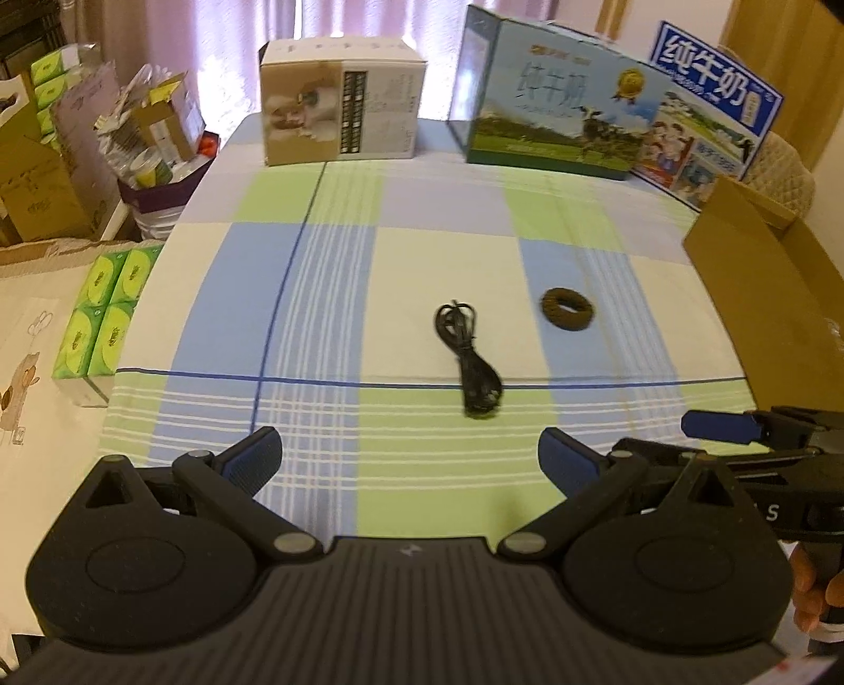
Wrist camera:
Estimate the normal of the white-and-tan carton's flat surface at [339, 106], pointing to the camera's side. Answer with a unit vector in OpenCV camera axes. x=0.24, y=0.82, z=-0.52
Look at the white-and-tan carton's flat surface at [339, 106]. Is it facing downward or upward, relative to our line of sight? downward
